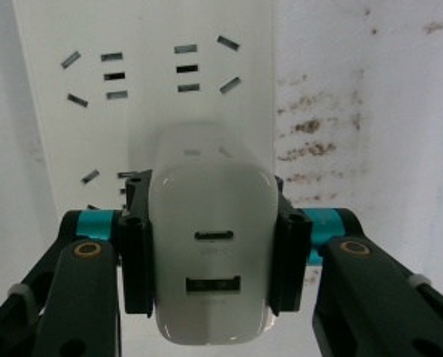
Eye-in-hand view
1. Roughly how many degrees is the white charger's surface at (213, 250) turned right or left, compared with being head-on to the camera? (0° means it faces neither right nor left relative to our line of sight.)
right by 8°
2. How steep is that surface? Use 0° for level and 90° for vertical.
2°
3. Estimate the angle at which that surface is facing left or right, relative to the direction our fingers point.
0°
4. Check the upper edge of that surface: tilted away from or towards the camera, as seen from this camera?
towards
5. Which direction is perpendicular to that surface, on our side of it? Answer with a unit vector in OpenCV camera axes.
x=0.16, y=0.28, z=-0.95
